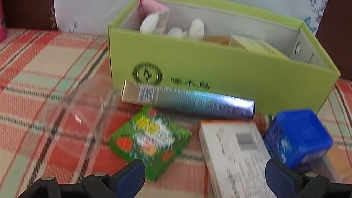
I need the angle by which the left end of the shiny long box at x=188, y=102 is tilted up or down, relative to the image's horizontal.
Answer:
10 deg up
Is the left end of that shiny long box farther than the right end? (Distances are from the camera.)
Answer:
no
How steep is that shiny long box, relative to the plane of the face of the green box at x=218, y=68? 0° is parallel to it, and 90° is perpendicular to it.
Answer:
4 deg
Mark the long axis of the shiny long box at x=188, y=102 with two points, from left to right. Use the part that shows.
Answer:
x=121, y=90 and x=255, y=113
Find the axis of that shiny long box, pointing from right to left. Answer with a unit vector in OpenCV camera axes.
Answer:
[-0.98, -0.18, -0.08]
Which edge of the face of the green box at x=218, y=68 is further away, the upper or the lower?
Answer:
lower
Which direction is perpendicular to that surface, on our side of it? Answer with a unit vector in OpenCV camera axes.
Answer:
[-0.12, 0.68, -0.72]
